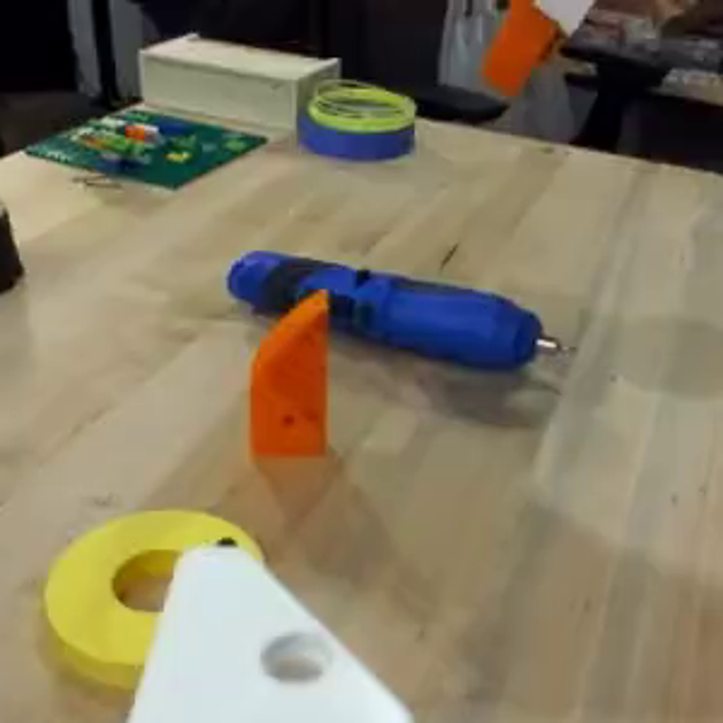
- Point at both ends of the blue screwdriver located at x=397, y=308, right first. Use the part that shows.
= x=559, y=353 and x=231, y=262
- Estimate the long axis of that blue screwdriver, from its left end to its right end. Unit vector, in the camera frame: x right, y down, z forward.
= x=0.90, y=0.26, z=-0.35
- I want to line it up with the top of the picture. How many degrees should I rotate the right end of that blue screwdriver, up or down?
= turn it up by 15 deg
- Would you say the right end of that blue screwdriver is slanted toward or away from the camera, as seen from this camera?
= toward the camera
